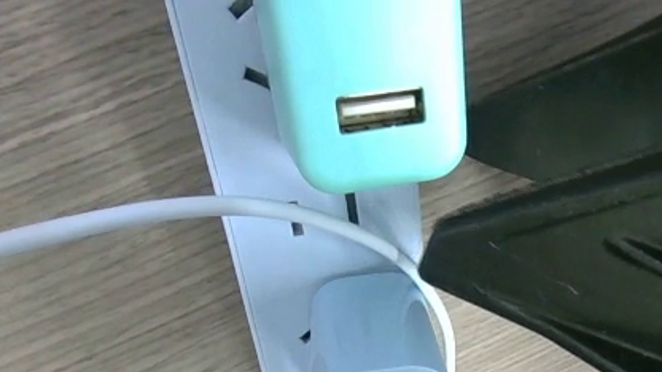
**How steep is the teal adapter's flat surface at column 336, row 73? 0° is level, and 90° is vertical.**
11 degrees.

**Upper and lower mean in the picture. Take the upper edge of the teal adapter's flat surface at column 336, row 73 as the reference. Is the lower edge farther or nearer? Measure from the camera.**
Farther.

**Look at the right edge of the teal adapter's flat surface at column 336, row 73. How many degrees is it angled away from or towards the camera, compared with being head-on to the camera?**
Away by 7 degrees.

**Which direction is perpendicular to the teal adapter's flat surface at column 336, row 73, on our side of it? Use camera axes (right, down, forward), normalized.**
x=0.12, y=0.30, z=-0.95

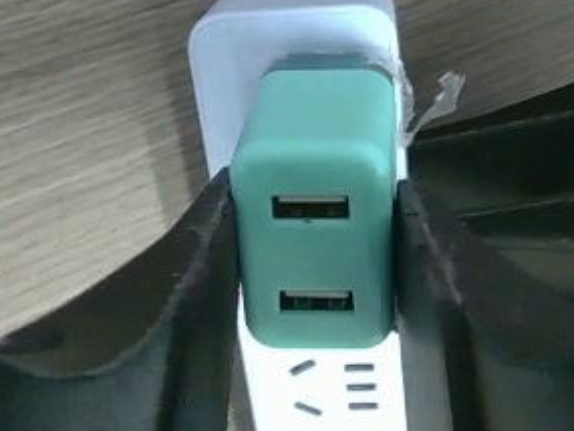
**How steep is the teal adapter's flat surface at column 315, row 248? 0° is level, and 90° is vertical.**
33 degrees.

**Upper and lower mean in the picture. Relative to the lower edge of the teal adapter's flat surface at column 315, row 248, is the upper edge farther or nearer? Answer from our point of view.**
Nearer.

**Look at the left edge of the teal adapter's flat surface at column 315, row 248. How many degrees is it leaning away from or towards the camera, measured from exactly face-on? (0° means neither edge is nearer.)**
Away by 6 degrees.

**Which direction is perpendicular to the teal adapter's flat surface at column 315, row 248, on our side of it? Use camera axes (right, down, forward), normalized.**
x=-0.12, y=0.51, z=-0.85

